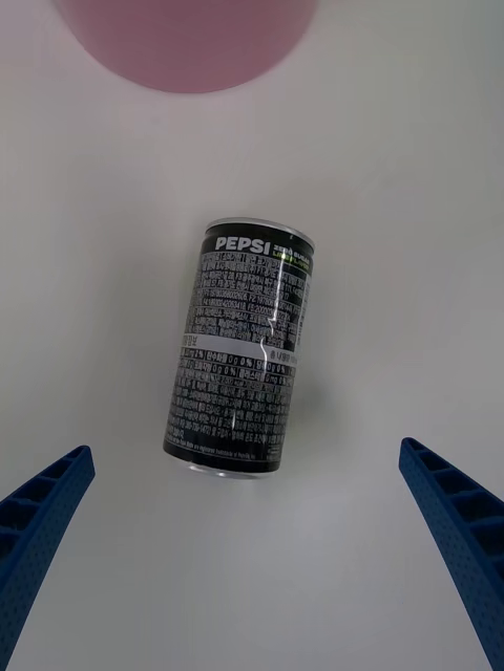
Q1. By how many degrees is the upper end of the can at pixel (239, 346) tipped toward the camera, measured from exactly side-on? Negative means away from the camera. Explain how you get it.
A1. Ends: upper (264, 220); lower (214, 474)
Axis, lower to upper (right, down, forward): (0.19, -0.98, 0.11)
Result: -5

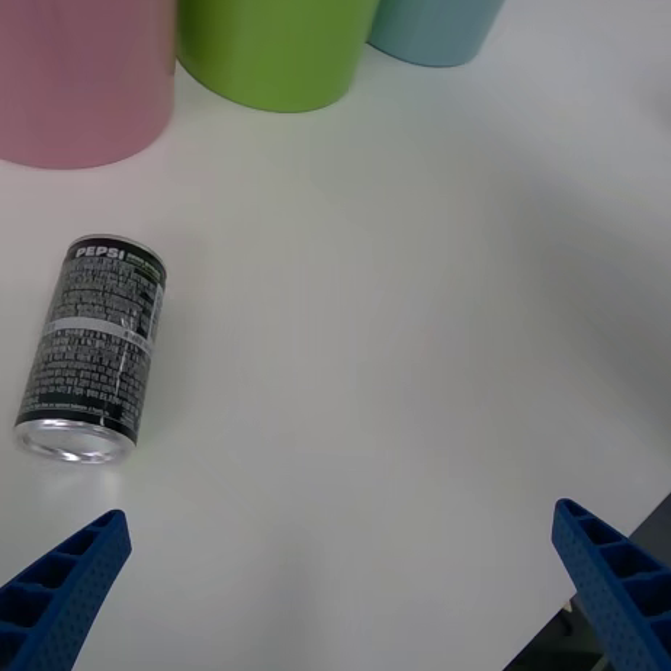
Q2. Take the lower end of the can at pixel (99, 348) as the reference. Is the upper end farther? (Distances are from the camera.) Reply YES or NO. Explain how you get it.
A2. Ends: upper (125, 238); lower (72, 461)
Axis, lower to upper (right, down, forward): (0.01, -0.86, 0.51)
Result: YES

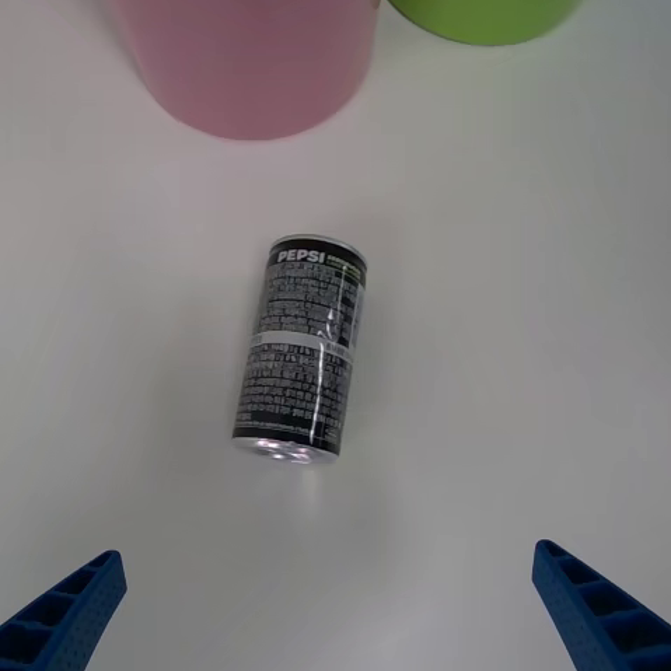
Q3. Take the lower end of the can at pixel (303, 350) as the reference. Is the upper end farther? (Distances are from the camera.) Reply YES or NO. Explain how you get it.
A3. Ends: upper (321, 236); lower (285, 460)
Axis, lower to upper (right, down, forward): (0.14, -0.93, 0.33)
Result: YES

